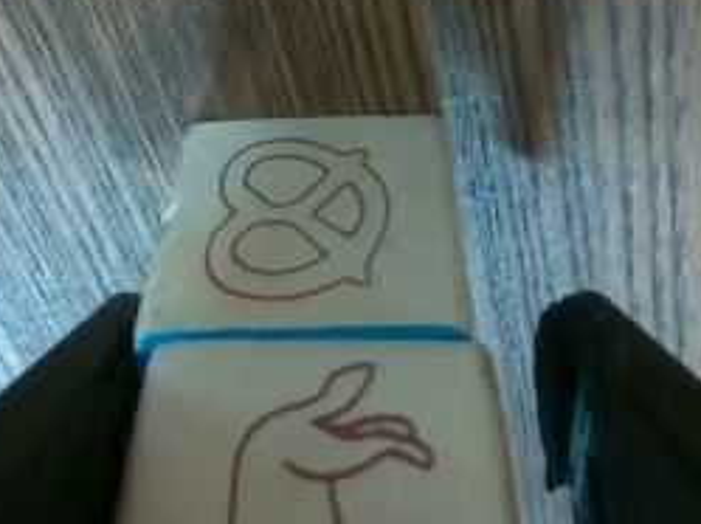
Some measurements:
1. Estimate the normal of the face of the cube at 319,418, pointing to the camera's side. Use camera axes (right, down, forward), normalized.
x=-0.07, y=-0.65, z=-0.75
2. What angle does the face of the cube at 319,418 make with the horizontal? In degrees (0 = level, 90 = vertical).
86°.
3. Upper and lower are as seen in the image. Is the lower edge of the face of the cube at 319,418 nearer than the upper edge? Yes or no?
Yes.
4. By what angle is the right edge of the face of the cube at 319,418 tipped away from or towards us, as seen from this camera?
7° towards us.
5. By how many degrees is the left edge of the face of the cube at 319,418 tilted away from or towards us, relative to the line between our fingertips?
4° away from us.
